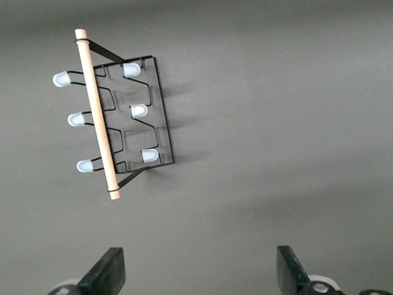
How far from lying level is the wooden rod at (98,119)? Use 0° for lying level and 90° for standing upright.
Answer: 4°
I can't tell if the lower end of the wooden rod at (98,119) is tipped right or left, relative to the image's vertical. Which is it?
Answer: right
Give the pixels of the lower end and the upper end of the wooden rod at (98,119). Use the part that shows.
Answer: (116,199) and (79,29)
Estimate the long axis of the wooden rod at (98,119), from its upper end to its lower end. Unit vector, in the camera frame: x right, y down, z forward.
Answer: x=0.18, y=0.98, z=0.02
